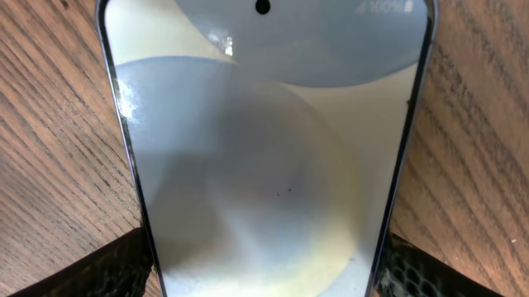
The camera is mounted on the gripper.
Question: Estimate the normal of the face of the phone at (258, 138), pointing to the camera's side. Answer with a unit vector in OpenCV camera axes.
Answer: [-0.04, 0.38, -0.92]

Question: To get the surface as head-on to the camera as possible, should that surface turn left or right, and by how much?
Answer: Turn it 4 deg right

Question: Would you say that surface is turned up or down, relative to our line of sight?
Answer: Down

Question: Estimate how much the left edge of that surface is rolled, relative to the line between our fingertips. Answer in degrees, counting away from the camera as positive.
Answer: 2

